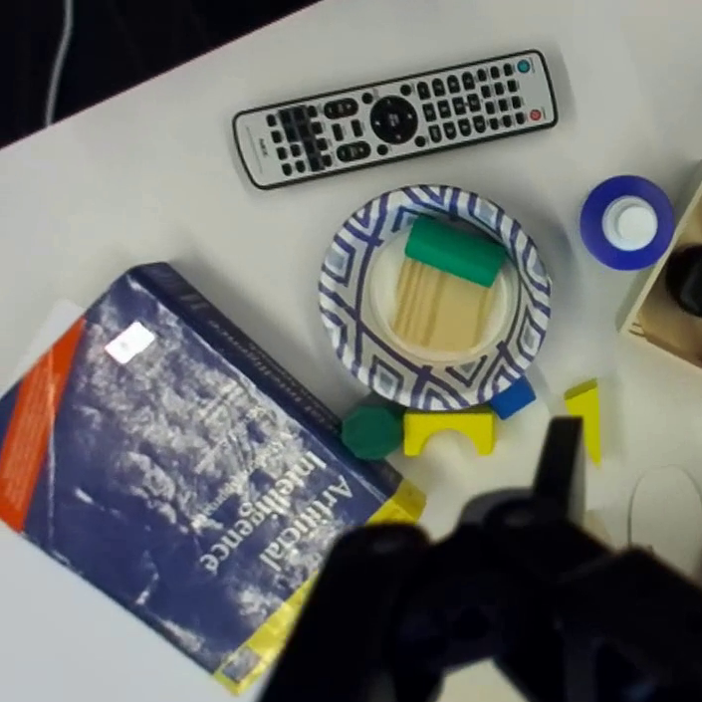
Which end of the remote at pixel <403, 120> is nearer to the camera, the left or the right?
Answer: The right end
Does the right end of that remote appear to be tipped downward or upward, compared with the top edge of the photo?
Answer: Upward
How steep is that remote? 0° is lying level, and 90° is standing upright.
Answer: 1 deg
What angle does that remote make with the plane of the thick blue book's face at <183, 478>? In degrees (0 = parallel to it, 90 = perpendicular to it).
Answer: 1 deg
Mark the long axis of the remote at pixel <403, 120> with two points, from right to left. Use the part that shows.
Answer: <552, 85> and <240, 158>
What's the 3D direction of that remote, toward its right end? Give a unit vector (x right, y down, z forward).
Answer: x=0.92, y=-0.26, z=-0.28
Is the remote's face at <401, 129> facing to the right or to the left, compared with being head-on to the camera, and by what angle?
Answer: To the left by 10 deg
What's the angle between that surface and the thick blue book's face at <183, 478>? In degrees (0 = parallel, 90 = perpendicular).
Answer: 2 deg
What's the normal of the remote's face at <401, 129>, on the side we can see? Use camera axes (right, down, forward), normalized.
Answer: x=-0.24, y=0.19, z=-0.95
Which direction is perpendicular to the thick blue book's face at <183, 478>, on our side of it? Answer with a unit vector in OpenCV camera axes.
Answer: x=-0.22, y=0.18, z=-0.96
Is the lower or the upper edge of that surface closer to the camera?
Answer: The upper edge
